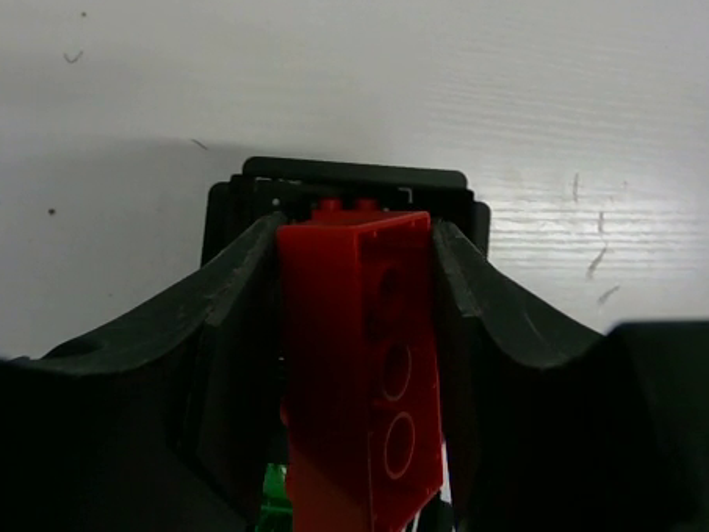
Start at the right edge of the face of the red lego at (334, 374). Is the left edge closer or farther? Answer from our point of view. Farther.
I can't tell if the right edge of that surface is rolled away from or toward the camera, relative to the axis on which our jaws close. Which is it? Toward.
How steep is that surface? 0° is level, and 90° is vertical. 36°.
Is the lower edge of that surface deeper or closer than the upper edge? Deeper.
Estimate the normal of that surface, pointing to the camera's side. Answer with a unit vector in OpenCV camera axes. (-0.51, 0.15, -0.85)
